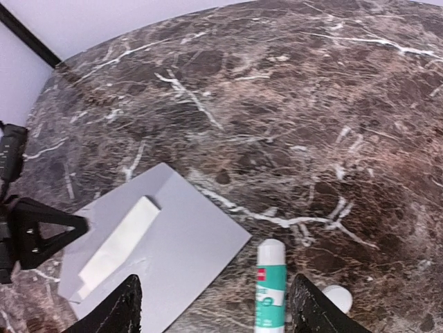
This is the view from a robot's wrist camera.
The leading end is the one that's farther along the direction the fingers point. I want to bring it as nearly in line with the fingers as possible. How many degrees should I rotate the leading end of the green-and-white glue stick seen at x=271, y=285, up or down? turn it 39° down
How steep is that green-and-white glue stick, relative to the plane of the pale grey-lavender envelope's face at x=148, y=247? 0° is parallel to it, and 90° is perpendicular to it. 2°
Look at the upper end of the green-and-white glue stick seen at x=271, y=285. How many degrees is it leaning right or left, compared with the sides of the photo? 1° right
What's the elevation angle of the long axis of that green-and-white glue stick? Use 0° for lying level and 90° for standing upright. 2°
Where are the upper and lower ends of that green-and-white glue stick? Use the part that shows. x=270, y=238 and x=269, y=332
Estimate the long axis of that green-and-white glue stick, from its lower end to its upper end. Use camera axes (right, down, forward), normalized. x=0.03, y=-0.90, z=0.43
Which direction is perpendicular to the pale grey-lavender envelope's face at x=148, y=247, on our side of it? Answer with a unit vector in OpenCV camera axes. x=-0.30, y=-0.38, z=-0.87
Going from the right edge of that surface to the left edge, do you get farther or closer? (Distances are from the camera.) farther
